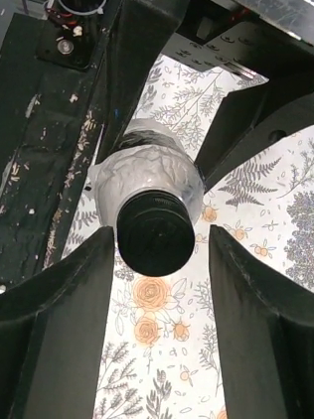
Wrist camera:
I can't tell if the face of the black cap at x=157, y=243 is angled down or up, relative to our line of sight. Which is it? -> down
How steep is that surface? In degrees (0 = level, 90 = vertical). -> 31 degrees
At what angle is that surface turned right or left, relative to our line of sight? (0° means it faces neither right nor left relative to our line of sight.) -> 6 degrees right
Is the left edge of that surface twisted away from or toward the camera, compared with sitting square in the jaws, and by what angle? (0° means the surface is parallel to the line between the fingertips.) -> 7 degrees toward
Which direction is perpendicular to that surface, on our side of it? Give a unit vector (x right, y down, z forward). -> [0.09, 0.37, -0.93]
